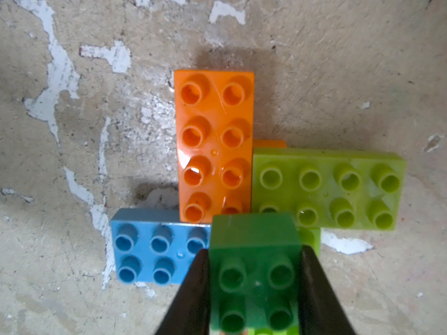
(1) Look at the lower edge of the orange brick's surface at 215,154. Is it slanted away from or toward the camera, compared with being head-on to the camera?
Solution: away
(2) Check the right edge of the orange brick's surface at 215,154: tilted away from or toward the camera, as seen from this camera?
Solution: toward
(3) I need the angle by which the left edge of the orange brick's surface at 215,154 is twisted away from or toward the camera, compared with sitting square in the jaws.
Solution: away by 1°
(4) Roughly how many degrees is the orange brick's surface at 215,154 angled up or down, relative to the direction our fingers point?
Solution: up by 13°
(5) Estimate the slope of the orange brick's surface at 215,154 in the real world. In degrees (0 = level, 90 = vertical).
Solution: 1°
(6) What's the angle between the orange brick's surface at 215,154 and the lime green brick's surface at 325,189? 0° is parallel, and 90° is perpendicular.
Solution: 2°
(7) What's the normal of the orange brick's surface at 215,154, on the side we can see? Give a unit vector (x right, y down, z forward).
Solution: (-0.12, 0.41, -0.90)
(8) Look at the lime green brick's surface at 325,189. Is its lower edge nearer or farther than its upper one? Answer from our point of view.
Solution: farther
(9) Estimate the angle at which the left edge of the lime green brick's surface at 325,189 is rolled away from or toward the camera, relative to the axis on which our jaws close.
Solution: away by 1°
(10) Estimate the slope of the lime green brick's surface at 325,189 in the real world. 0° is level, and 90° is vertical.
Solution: 3°
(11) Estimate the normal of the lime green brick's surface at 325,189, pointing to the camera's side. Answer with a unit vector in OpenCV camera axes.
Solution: (-0.11, 0.37, -0.92)
